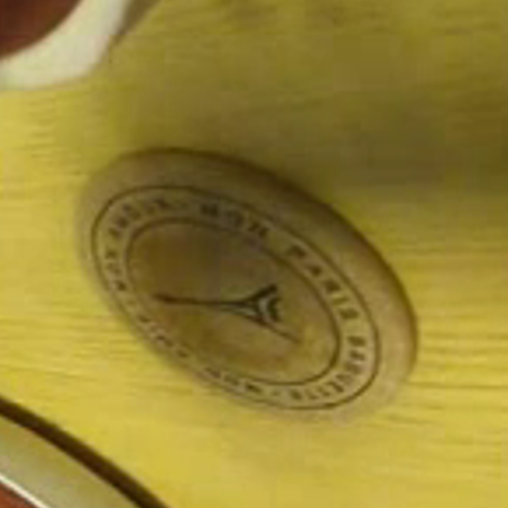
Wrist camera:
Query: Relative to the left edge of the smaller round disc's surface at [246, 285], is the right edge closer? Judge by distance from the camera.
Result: Yes.
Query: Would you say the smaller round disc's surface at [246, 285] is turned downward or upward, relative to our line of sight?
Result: Down.
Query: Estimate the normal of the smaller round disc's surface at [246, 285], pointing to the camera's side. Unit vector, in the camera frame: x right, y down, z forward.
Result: (-0.49, 0.66, -0.57)
